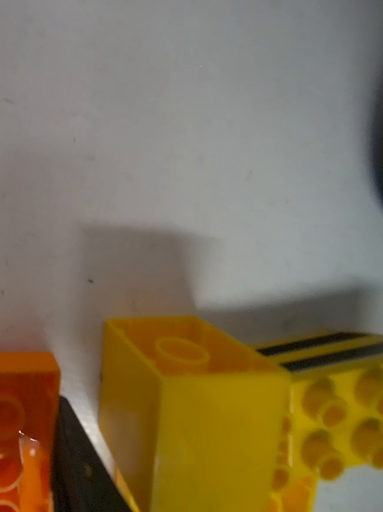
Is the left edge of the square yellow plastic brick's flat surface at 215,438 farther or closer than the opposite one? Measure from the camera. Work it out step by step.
Normal (right, down, forward): (0.59, 0.18, -0.78)
Result: closer

